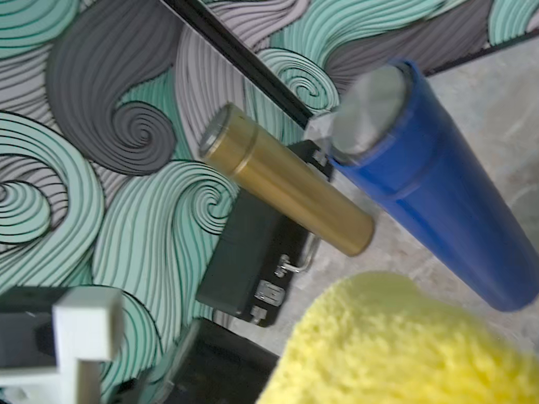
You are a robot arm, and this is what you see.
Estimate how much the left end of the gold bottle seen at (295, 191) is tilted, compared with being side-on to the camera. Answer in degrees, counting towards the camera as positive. 27
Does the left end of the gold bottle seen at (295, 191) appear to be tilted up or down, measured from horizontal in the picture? up
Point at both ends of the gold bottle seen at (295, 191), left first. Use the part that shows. (207, 127) and (368, 244)
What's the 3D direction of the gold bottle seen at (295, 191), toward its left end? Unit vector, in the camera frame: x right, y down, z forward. [-0.79, -0.47, -0.39]
